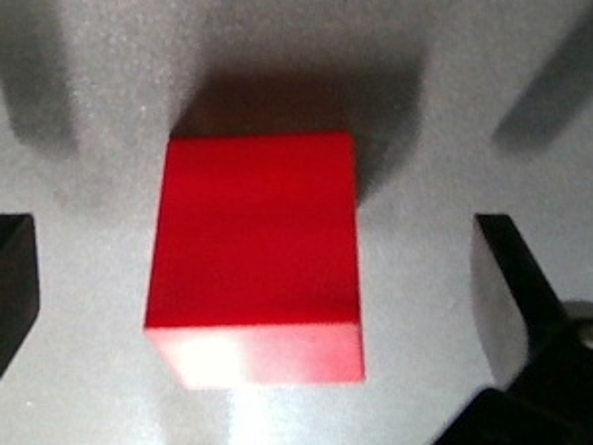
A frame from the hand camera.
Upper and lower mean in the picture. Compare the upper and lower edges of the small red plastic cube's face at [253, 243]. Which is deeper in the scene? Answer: upper
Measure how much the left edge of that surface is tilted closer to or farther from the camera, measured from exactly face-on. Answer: farther by 6 deg
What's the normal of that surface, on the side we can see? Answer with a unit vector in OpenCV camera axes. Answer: (-0.04, -0.47, -0.88)
